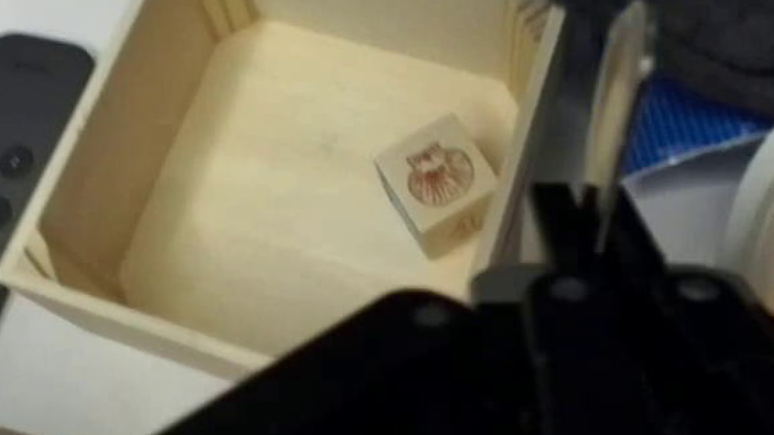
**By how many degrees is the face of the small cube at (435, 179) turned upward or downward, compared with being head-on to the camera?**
19° upward

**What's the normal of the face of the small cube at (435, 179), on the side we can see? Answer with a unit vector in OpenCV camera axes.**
x=-0.15, y=-0.28, z=-0.95

